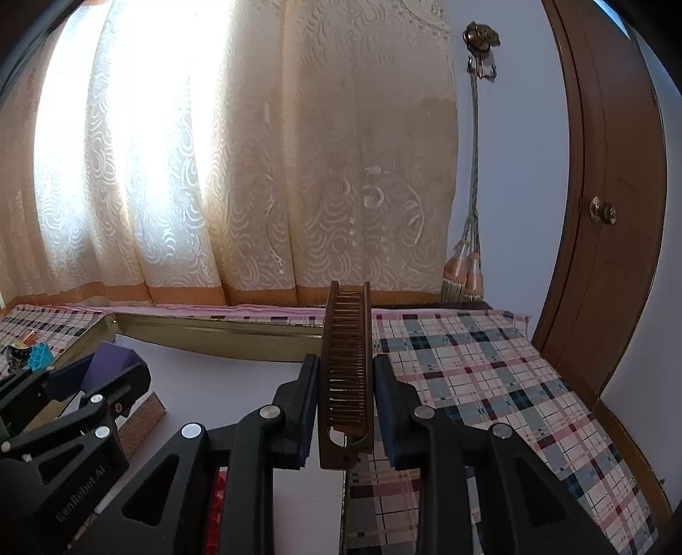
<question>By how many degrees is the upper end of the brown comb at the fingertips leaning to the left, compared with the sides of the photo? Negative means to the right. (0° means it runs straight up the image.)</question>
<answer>-2</answer>
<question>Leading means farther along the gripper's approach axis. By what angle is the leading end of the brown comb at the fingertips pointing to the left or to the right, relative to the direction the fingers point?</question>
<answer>To the right by 2°</answer>
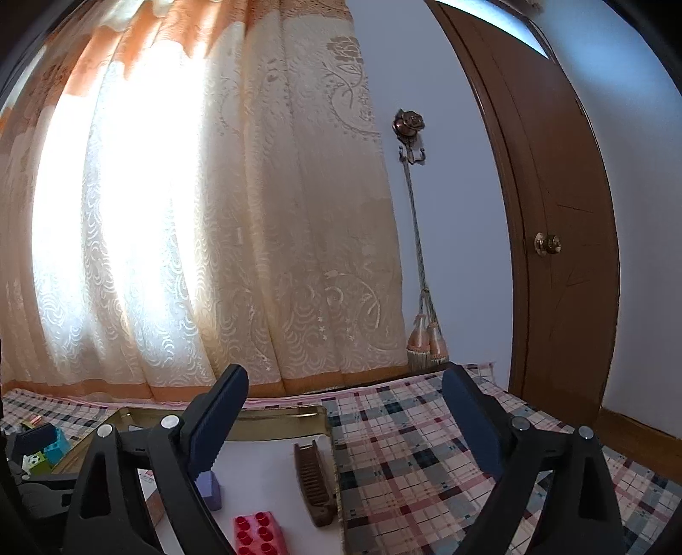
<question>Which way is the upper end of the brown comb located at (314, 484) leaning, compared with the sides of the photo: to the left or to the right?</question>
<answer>To the left</answer>
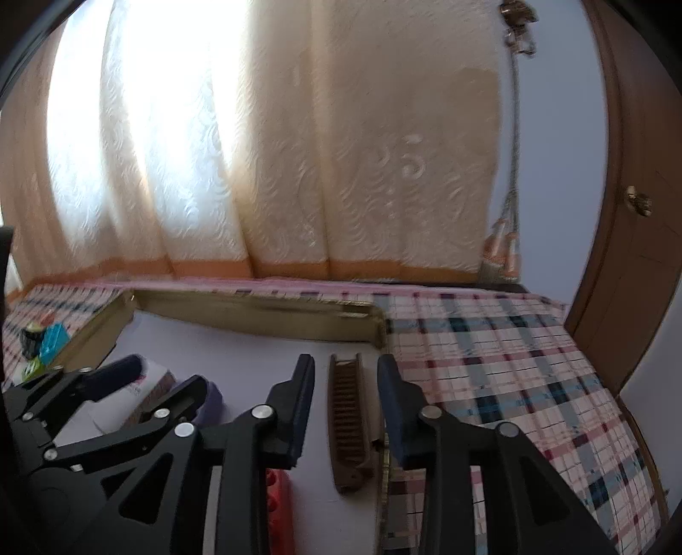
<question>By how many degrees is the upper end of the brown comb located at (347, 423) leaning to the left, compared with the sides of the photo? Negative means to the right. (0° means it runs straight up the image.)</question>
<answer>5</answer>
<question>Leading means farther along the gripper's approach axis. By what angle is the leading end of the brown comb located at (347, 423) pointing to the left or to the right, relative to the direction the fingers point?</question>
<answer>To the left by 3°</answer>
